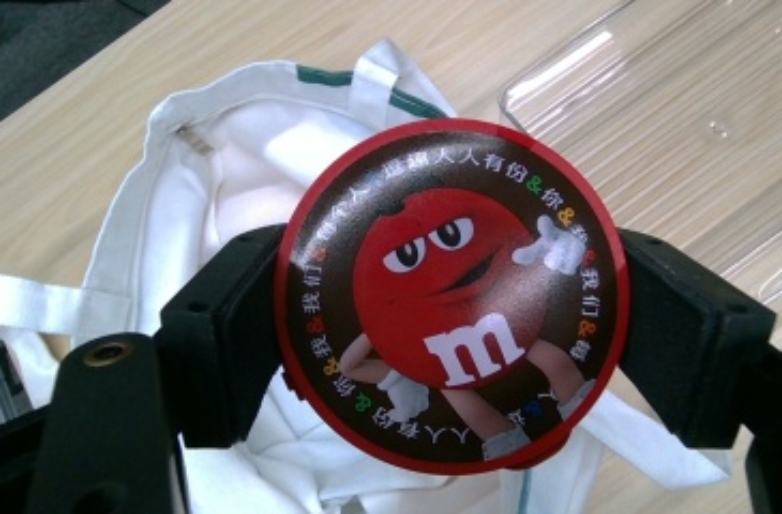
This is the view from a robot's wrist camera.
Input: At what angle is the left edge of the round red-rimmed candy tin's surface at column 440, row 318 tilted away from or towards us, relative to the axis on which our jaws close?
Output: Away by 2 degrees
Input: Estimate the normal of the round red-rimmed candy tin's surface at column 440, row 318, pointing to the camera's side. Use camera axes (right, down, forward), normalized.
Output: (-0.08, -0.01, -1.00)
